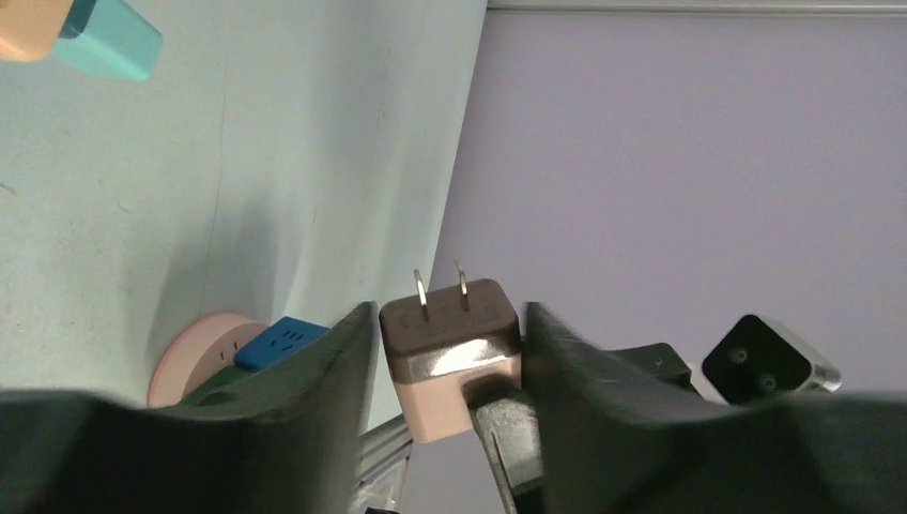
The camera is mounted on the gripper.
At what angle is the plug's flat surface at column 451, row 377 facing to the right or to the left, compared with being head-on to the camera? Right by 17°
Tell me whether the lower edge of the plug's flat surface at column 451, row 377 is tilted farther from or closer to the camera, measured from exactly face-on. Farther
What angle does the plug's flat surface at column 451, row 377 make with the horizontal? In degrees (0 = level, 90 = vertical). 54°
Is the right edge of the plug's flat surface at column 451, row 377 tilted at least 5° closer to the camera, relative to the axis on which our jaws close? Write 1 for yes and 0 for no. 0
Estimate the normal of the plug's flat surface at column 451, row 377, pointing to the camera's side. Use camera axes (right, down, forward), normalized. [0.23, 0.41, -0.88]
